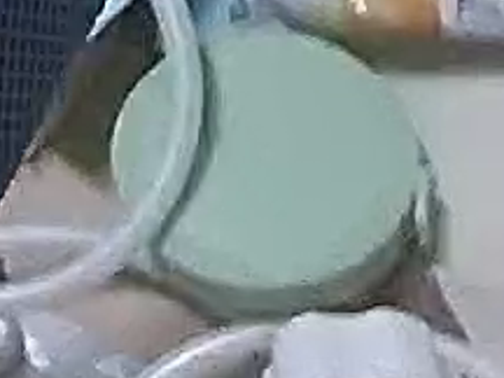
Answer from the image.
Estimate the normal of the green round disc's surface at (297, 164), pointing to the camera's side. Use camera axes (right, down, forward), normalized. (-0.11, -0.45, -0.89)
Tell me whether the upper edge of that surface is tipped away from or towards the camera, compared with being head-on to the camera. away
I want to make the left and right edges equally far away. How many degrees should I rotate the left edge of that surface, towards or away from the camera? turn it 5° towards the camera
